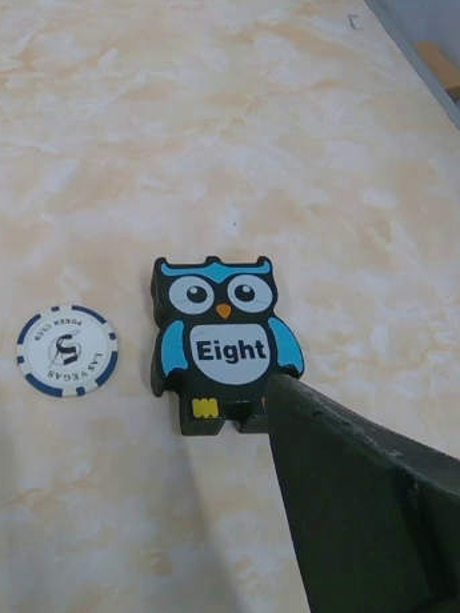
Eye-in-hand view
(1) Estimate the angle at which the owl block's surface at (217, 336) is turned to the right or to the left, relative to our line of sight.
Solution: Right by 13 deg.
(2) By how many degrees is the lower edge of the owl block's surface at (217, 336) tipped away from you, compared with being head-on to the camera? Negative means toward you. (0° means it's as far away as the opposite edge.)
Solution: -29
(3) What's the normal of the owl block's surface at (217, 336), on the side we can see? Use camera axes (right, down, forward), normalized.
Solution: x=0.21, y=-0.52, z=-0.82
